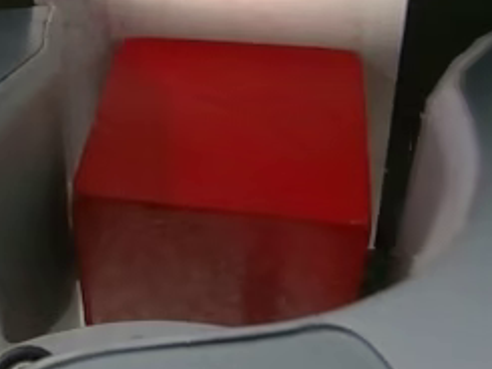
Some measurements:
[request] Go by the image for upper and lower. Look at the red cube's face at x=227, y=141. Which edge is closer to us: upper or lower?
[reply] the lower edge
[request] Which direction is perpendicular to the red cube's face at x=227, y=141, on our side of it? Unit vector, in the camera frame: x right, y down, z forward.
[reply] x=0.04, y=-0.68, z=-0.73
